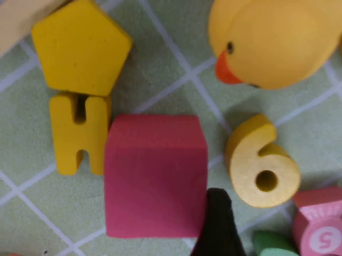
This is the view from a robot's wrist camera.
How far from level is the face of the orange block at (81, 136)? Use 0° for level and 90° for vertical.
3 degrees
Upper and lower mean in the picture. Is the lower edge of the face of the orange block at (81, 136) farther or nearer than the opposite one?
farther
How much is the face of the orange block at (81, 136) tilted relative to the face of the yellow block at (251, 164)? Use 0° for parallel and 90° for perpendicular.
3 degrees
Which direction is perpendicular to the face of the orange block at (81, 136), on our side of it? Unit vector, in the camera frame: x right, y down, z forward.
[-0.02, 0.32, -0.95]
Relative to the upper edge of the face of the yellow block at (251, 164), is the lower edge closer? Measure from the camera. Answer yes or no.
no
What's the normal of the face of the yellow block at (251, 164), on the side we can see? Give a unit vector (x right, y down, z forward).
[0.03, 0.34, -0.94]
